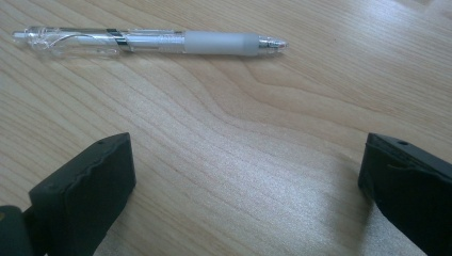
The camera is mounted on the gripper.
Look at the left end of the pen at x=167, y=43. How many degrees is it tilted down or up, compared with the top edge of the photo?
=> 1° up.
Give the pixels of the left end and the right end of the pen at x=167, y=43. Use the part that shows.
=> x=14, y=40 and x=287, y=45
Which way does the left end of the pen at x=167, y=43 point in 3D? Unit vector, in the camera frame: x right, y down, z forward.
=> x=-1.00, y=-0.04, z=0.04
